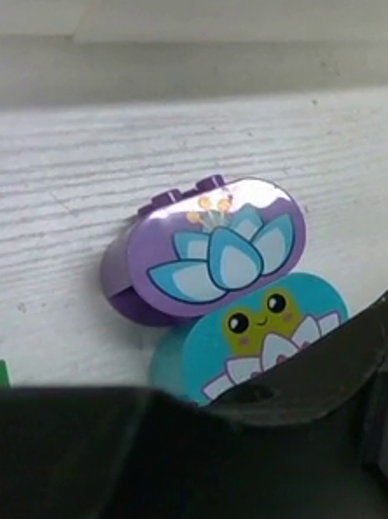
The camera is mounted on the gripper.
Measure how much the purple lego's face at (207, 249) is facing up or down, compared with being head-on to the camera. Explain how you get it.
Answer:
Normal (right, down, forward): x=0.32, y=-0.19, z=-0.93
Result: Up by 12 degrees.
